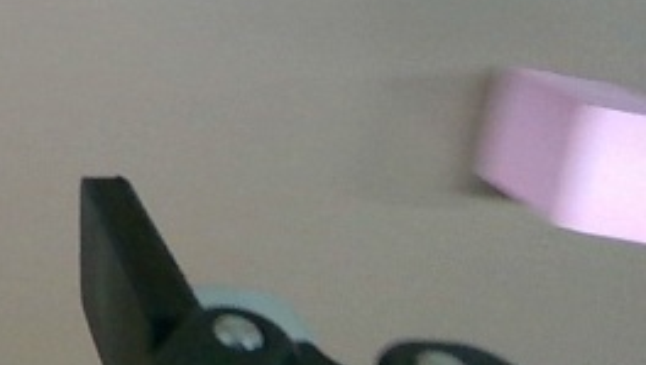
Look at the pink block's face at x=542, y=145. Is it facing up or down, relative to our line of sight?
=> Up.
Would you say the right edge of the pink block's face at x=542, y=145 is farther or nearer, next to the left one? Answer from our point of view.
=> Nearer.
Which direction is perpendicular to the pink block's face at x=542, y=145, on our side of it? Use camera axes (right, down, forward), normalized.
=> x=-0.83, y=-0.11, z=-0.54
